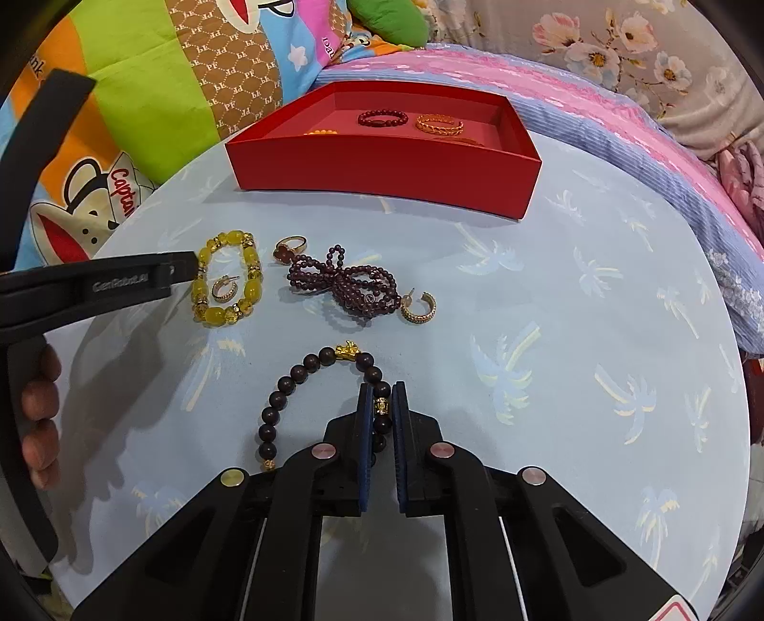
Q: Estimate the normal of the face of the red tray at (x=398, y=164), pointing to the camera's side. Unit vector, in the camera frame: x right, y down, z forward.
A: x=-0.24, y=0.81, z=-0.53
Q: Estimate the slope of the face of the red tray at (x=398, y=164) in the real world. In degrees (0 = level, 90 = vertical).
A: 89°
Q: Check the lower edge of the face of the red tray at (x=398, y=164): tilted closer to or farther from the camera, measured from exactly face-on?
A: farther
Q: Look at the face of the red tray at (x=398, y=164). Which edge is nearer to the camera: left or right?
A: right
